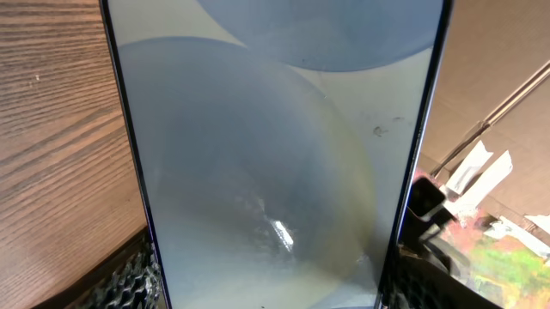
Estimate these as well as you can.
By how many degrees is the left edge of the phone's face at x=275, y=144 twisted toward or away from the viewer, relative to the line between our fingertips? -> Away by 2 deg
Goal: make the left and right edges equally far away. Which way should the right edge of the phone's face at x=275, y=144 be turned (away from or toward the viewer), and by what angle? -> Turn it away from the viewer by 2 deg
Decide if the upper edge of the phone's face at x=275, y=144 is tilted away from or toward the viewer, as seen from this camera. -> Toward
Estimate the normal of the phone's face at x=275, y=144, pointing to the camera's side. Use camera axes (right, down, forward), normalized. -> x=-0.03, y=0.41, z=-0.91
